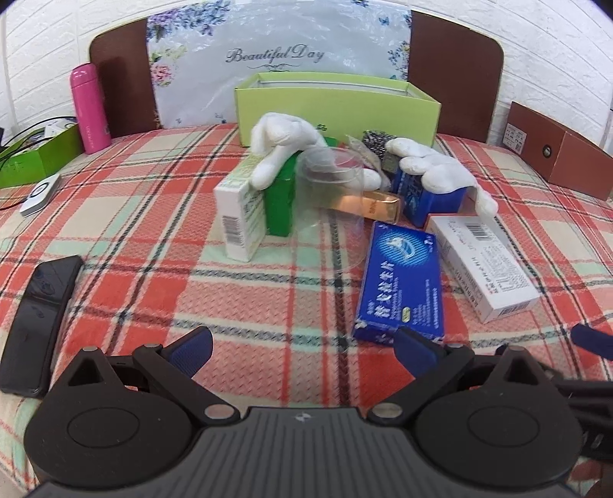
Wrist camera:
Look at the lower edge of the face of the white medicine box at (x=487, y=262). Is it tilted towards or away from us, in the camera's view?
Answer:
Towards.
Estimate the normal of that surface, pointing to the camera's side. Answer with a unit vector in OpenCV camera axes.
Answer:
x=0.05, y=-0.74, z=-0.67
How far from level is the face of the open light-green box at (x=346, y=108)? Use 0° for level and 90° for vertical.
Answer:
88°.
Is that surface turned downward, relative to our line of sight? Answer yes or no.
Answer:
Yes.
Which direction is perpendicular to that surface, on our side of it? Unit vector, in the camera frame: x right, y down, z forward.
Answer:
x=-0.04, y=0.70, z=-0.72
